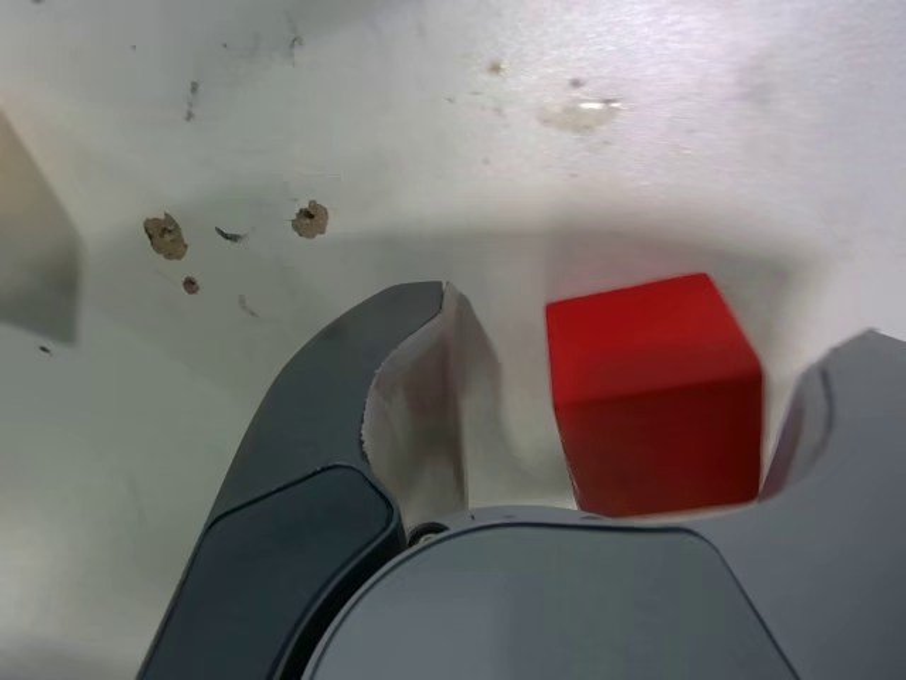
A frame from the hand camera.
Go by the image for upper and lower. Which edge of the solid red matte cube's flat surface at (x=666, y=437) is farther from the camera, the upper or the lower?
The lower edge
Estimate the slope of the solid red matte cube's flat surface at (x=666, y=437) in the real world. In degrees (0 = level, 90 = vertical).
5 degrees
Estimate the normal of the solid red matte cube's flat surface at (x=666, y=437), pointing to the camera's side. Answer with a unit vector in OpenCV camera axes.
x=-0.07, y=0.50, z=-0.87
